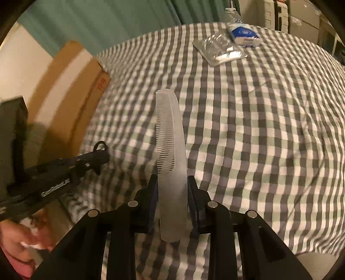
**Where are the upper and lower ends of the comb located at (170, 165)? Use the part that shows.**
(166, 89) and (176, 241)

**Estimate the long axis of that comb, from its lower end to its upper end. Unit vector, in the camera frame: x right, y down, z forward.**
(-0.07, -0.93, 0.36)

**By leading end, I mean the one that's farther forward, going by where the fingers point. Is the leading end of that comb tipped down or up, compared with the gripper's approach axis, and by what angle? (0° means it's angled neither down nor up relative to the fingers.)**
56 degrees up

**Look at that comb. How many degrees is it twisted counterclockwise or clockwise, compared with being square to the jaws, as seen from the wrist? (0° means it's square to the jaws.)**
5 degrees counterclockwise

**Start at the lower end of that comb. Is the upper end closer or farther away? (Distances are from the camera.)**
farther away

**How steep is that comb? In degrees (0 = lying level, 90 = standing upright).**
1 degree

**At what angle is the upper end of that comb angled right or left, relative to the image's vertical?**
4 degrees left

